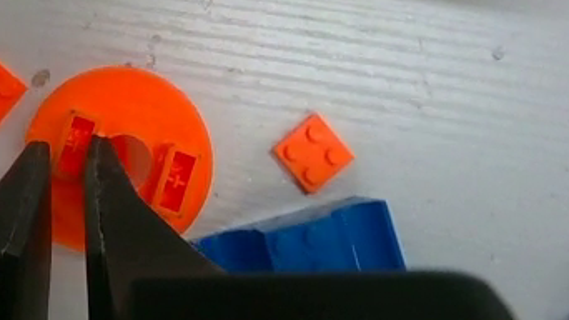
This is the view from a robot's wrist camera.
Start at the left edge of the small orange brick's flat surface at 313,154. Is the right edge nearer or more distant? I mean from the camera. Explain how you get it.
Normal (right, down, forward): (0.26, 0.00, -0.97)
Result: more distant

